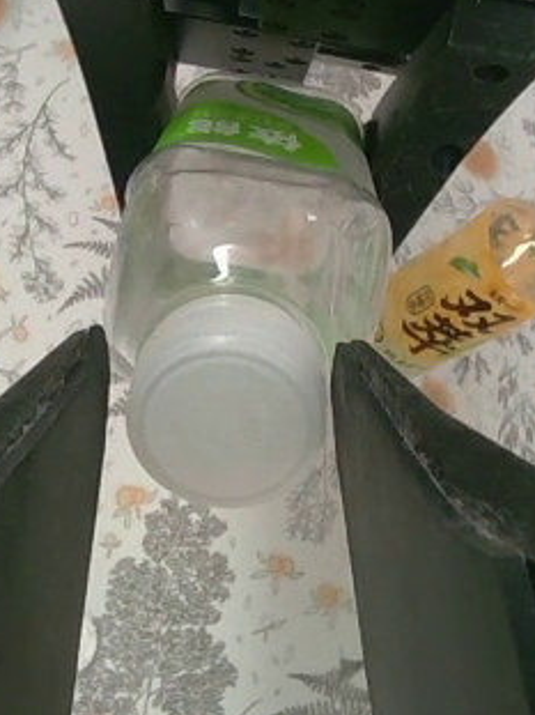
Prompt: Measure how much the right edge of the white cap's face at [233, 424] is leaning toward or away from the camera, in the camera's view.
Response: 0°

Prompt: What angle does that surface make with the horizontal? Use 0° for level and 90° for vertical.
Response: 51°

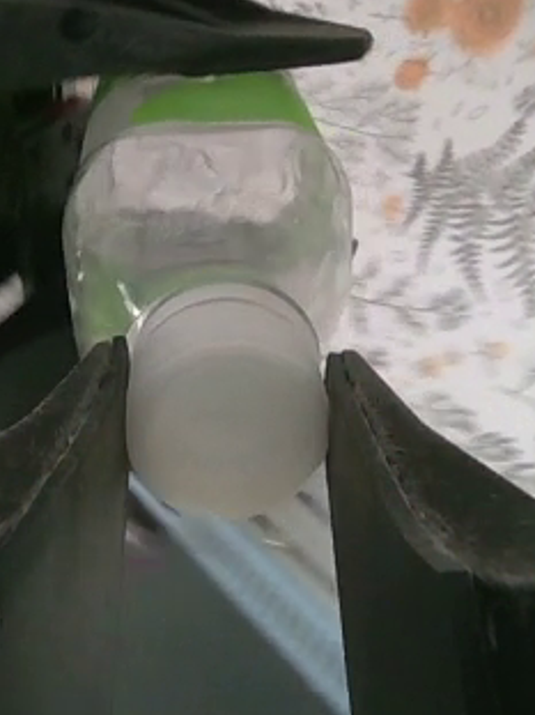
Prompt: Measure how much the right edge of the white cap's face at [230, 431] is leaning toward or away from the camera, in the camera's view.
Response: 6° away

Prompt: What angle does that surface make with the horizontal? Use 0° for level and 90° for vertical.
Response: 55°

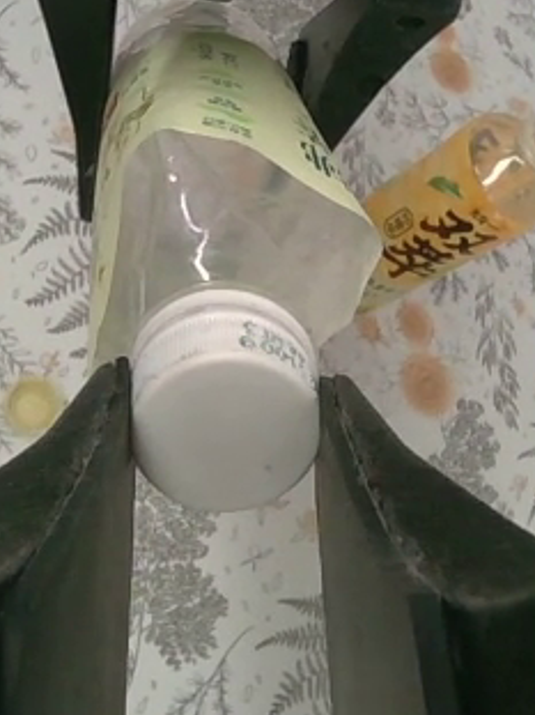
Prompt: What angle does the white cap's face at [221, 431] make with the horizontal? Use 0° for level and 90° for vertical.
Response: 48°

